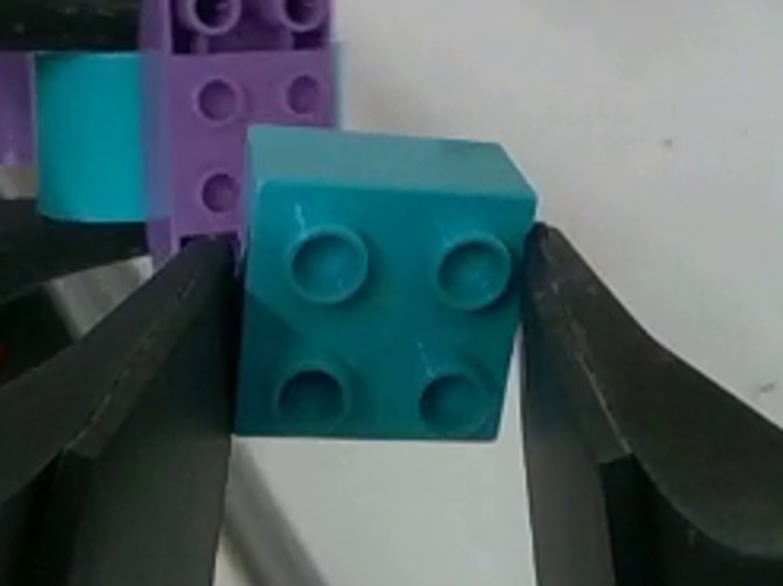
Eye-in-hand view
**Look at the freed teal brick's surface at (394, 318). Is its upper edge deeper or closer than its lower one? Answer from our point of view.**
Closer.

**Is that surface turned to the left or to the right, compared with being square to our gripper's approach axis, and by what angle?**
12° right.

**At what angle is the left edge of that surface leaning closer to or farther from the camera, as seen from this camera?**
8° closer.

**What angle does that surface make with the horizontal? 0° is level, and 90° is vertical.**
50°.

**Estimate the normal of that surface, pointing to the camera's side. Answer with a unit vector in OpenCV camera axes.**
(0.13, 0.34, -0.93)

